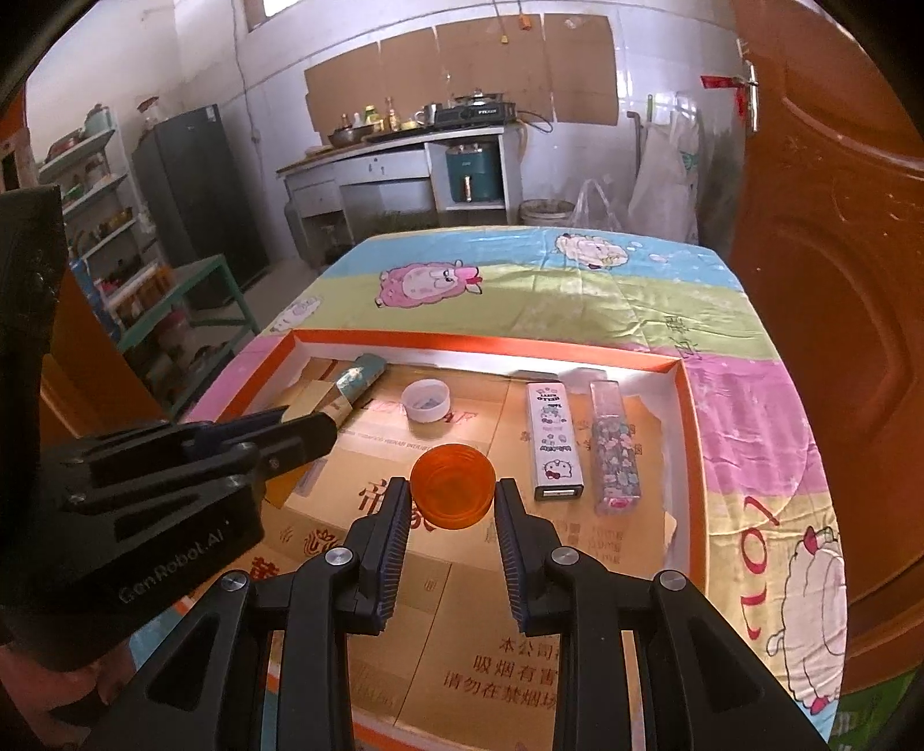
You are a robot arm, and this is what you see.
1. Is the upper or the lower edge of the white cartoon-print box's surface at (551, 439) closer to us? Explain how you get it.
Normal (right, down, forward): x=-0.10, y=-0.76, z=-0.64
Result: the lower edge
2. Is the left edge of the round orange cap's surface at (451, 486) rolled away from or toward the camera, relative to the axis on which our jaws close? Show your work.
Normal (right, down, forward): x=-0.13, y=-0.49, z=-0.86
Line between the fingertips: x=1.00, y=0.00, z=0.02
Result: away from the camera
